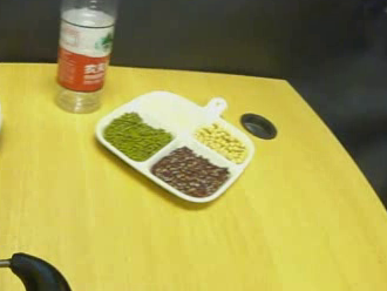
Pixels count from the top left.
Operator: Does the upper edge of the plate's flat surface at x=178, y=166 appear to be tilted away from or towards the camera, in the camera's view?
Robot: Away.
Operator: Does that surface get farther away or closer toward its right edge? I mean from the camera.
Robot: Farther away.
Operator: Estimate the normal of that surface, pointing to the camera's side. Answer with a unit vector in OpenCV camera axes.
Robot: [0.26, -0.73, -0.63]
